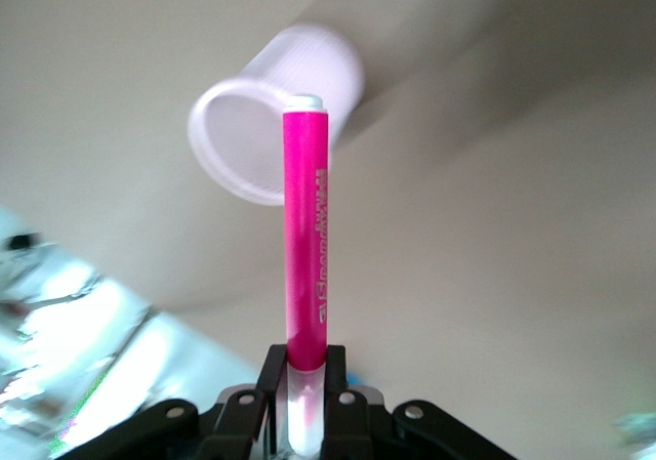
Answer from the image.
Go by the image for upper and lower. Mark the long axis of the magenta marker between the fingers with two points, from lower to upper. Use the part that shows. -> x=304, y=456 and x=306, y=95
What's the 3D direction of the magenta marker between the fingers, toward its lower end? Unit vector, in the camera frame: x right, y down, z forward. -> (-0.02, 0.96, 0.27)
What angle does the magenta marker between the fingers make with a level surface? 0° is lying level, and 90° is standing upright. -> 32 degrees
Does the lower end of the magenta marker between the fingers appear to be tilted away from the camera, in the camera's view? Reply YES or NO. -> YES
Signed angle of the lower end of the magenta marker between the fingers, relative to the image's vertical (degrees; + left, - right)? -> 0
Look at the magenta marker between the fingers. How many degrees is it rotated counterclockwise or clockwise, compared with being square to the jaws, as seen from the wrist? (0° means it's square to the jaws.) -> clockwise by 2 degrees
